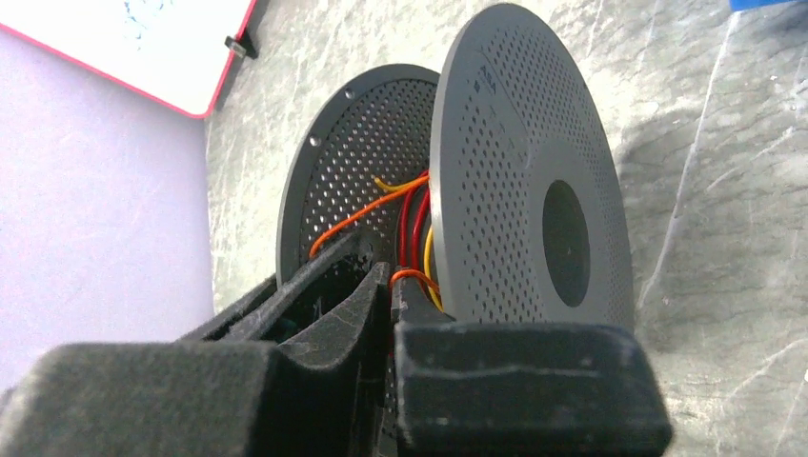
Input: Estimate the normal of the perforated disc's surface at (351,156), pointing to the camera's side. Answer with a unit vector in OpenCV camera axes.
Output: x=0.57, y=-0.09, z=-0.82
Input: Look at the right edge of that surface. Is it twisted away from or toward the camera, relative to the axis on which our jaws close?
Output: away
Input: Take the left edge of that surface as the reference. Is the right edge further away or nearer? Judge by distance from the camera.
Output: further away
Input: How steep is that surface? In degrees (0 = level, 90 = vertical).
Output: 77°
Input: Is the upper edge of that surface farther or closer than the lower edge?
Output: farther
